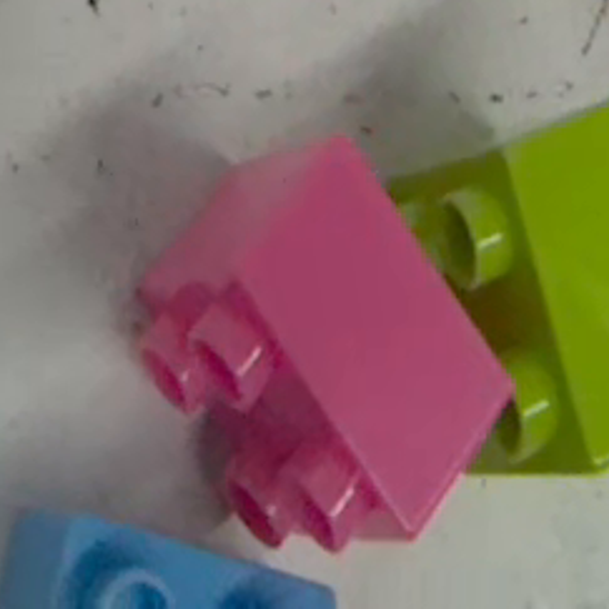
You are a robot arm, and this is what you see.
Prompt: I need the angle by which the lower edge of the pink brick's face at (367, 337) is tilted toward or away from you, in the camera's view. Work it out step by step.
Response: Normal (right, down, forward): [0.44, -0.06, -0.90]
Result: toward me by 4 degrees

